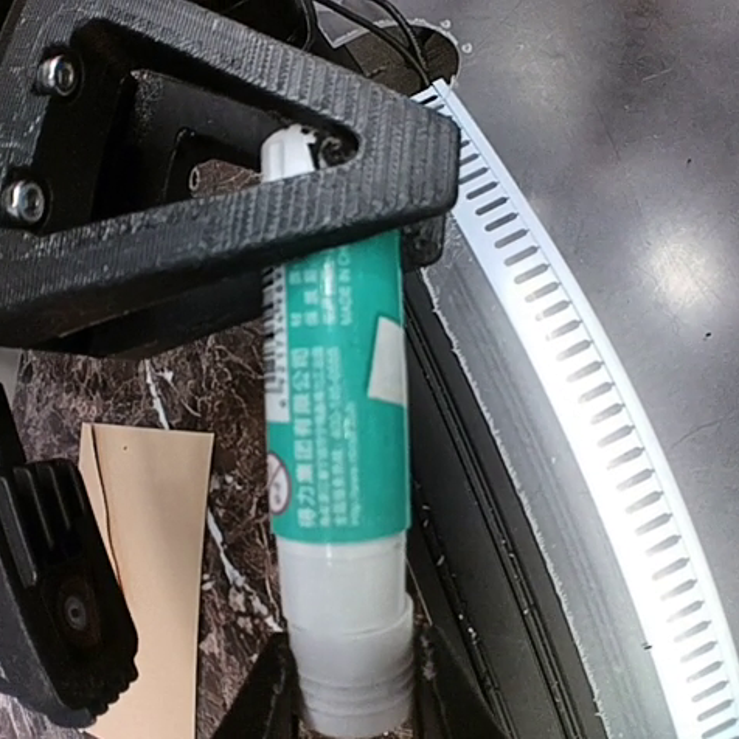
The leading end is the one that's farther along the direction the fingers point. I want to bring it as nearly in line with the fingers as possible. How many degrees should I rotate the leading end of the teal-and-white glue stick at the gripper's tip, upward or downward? Turn it down by 66 deg
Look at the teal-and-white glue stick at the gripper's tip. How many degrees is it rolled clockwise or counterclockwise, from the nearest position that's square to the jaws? CCW by 3 deg
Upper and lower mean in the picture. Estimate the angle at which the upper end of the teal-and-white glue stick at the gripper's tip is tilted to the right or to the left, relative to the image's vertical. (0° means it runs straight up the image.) Left by 4 deg
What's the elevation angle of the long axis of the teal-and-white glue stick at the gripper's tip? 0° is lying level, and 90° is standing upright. 15 deg
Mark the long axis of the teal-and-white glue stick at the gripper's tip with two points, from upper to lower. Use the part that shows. (325, 234) and (358, 736)
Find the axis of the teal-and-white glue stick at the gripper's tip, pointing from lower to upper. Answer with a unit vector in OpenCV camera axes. (-0.06, -1.00, -0.01)
